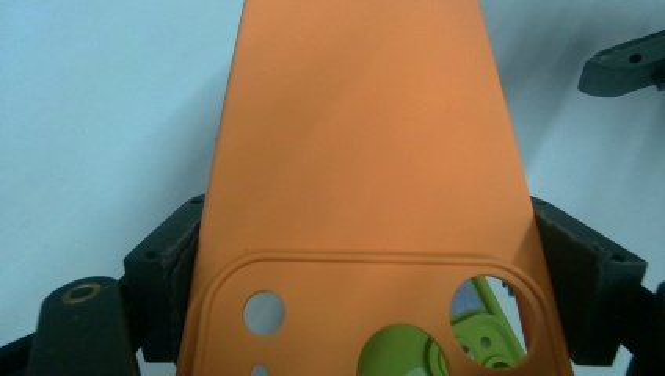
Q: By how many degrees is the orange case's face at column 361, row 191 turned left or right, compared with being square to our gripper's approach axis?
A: 3 degrees right
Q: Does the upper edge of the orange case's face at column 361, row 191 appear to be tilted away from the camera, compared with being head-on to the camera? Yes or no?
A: Yes
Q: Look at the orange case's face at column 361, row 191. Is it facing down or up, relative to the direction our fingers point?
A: Up
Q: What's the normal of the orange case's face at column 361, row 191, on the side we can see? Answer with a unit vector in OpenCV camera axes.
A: x=0.03, y=-0.38, z=-0.92
